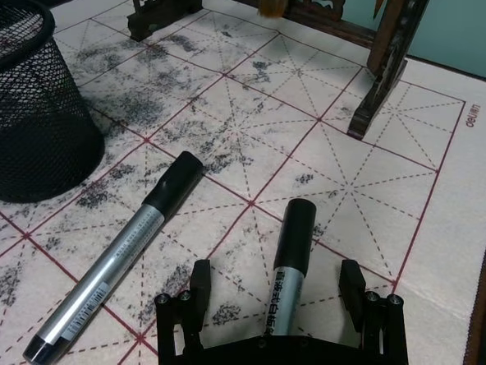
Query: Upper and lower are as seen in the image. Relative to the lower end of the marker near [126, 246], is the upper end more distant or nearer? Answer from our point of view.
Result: more distant
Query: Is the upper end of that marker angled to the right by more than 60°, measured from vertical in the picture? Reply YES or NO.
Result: NO
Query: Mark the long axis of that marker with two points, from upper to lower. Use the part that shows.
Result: [196, 157] and [33, 364]
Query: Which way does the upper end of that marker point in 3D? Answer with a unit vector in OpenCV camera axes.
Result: (0.45, -0.72, 0.52)
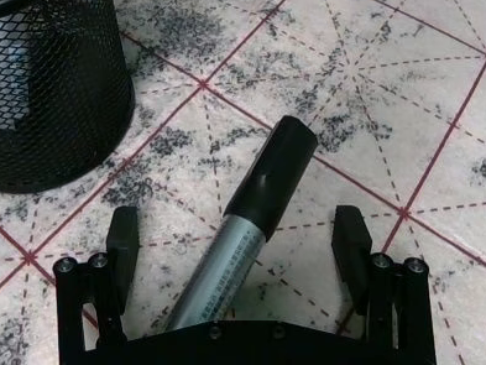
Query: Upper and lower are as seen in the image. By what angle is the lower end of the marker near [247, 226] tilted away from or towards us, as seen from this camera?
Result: 19° towards
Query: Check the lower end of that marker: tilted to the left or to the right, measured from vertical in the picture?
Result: left
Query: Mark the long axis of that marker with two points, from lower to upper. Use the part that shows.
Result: [181, 340] and [305, 124]
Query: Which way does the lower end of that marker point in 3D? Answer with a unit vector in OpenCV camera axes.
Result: (-0.49, 0.79, -0.37)
